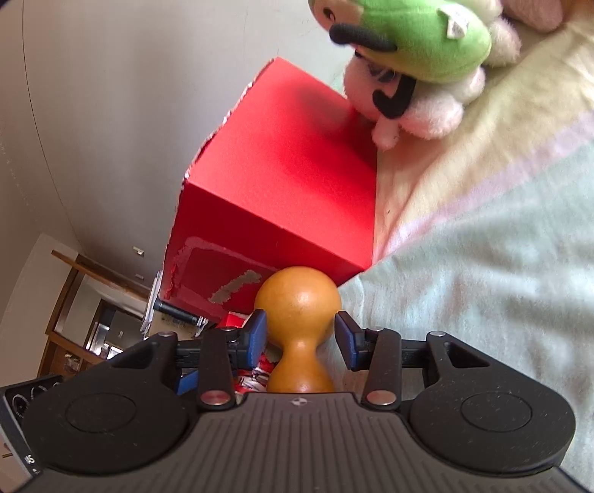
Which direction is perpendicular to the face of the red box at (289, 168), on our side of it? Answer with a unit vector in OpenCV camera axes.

[0.48, -0.38, -0.79]

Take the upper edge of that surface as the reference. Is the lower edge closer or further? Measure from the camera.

closer

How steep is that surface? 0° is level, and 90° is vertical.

90 deg

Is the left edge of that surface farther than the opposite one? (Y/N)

N

